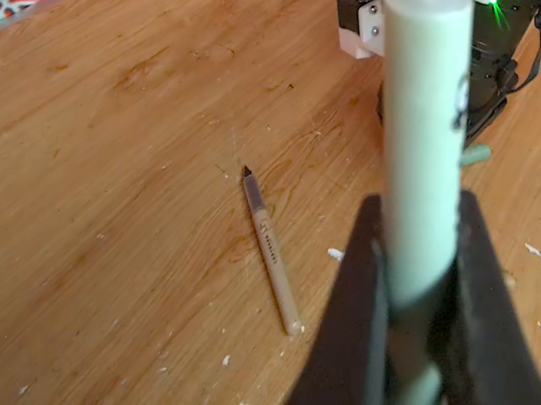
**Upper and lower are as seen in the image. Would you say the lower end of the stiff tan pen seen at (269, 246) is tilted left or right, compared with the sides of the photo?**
right

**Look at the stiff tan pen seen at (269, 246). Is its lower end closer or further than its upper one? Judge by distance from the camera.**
closer

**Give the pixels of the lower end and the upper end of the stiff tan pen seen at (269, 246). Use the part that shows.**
(296, 335) and (244, 166)

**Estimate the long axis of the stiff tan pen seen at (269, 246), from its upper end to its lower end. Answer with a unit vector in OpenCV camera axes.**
[0.33, 0.78, -0.53]

